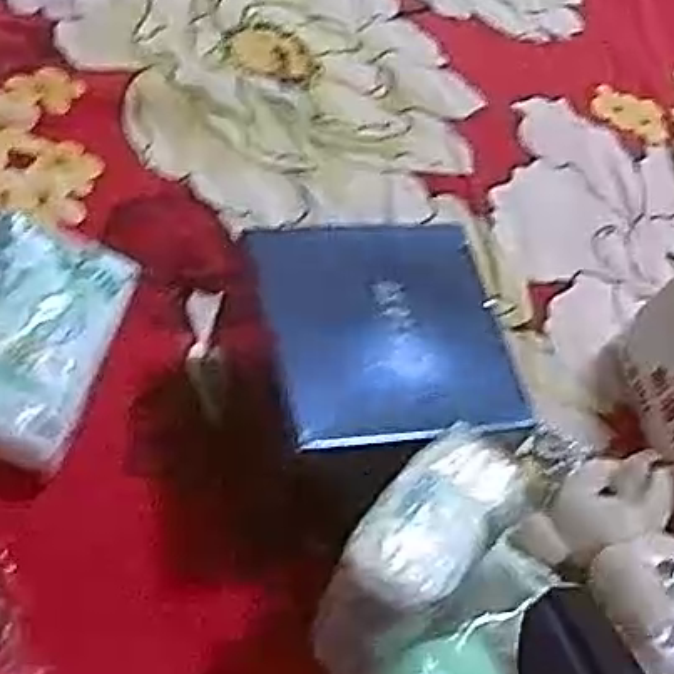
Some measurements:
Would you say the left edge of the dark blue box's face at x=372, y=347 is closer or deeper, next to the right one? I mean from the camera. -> closer
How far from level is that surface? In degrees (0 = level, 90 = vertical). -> 5 degrees
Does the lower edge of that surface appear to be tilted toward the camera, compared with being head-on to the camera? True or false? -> true
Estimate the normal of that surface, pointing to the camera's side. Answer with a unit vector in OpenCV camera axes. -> [0.27, -0.55, -0.79]
